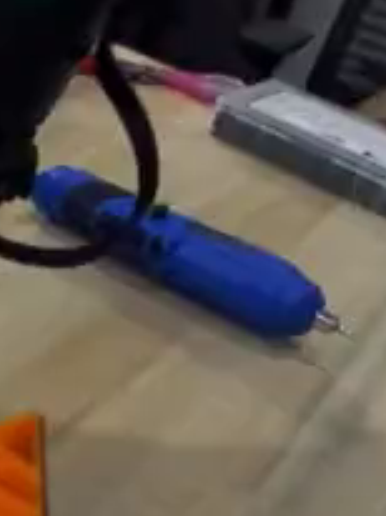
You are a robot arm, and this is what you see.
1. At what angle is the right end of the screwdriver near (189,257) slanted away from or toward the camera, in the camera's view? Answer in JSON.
{"direction": "toward", "degrees": 19}
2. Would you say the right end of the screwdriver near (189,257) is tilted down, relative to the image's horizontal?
yes
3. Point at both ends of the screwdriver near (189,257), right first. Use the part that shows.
(346,338) and (36,178)
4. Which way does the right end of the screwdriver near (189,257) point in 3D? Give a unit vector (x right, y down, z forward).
[0.84, 0.44, -0.31]
